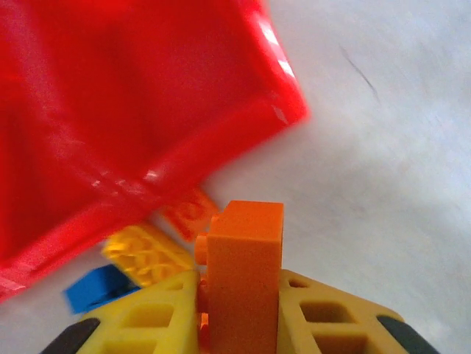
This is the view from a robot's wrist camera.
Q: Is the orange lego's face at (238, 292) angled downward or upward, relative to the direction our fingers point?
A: Up.
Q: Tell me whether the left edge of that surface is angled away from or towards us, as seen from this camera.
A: Away.
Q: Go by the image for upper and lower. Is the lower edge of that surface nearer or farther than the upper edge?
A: Farther.
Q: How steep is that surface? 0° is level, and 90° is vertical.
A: 17 degrees.
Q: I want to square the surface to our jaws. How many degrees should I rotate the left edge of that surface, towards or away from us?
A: Turn it towards us by 9 degrees.
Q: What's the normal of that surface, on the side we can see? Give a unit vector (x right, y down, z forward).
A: x=-0.15, y=0.22, z=-0.97
